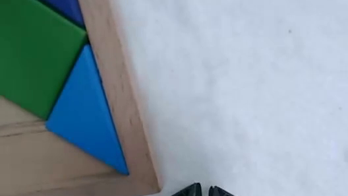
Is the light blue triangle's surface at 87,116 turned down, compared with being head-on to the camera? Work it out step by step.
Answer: Normal (right, down, forward): x=-0.16, y=0.20, z=-0.97
Result: yes
